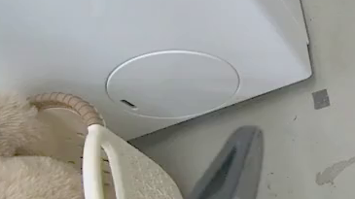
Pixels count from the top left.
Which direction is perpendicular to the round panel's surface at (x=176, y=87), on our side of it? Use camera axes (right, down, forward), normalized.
(0.07, 0.85, -0.52)
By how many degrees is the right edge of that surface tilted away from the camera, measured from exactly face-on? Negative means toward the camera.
7
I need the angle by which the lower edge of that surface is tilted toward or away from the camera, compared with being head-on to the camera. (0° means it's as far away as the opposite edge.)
away by 57°
